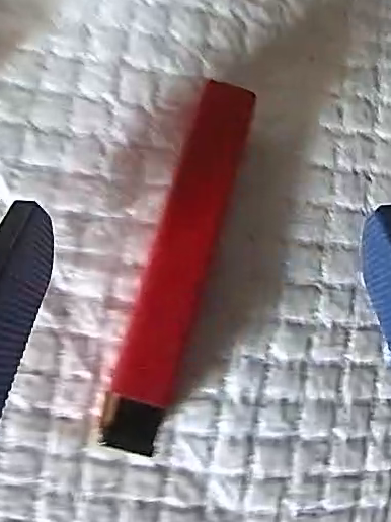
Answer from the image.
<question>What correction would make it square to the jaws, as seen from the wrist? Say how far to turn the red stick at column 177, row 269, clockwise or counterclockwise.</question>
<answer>Turn it counterclockwise by 21°</answer>
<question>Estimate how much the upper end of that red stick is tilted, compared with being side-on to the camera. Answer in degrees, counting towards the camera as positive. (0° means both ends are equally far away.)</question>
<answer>-5</answer>
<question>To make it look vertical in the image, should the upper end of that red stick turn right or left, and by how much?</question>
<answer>Turn it left by 18°</answer>
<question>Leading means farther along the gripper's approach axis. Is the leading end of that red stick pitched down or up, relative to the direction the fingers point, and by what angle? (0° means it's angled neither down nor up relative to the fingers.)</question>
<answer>Up by 51°</answer>
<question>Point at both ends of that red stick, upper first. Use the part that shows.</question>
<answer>column 234, row 85 and column 119, row 450</answer>
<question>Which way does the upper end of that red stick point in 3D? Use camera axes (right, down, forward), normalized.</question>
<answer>[0.29, -0.95, 0.10]</answer>
